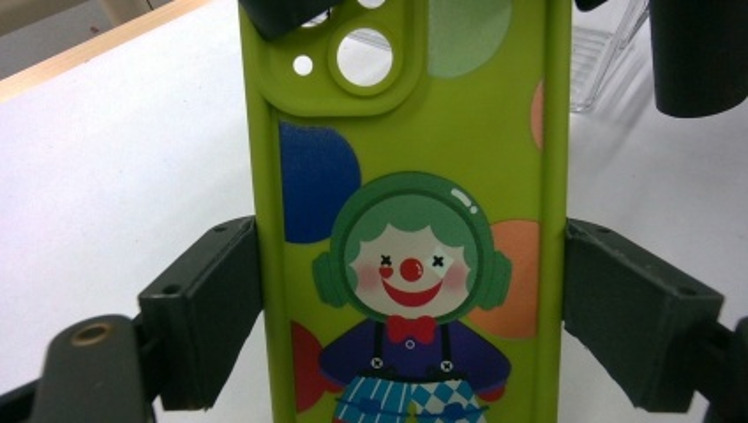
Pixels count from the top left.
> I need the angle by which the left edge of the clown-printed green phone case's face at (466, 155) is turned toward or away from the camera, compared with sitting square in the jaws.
2 degrees away.
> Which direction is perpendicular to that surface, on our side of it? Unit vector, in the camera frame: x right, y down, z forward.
[-0.04, 0.09, -0.99]
